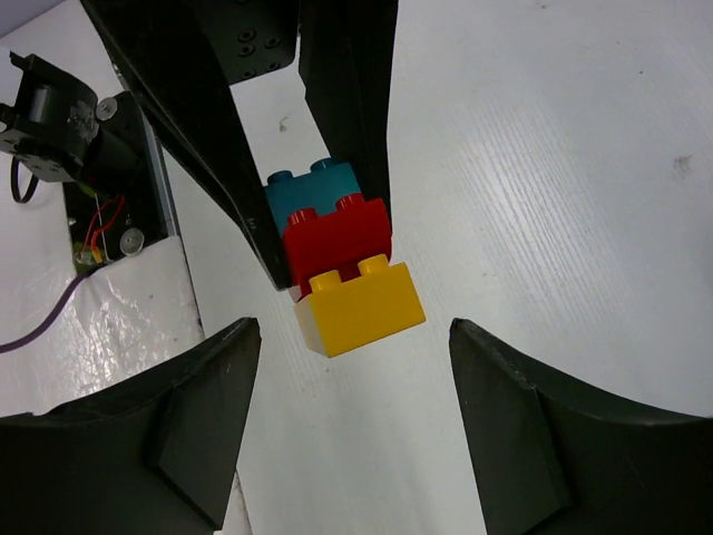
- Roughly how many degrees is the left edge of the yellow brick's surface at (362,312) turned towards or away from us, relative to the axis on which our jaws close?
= towards by 10 degrees
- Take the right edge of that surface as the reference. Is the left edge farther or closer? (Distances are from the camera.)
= closer
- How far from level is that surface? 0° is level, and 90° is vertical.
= 24 degrees
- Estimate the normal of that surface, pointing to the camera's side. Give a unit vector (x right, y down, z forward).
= (0.17, -0.17, -0.97)
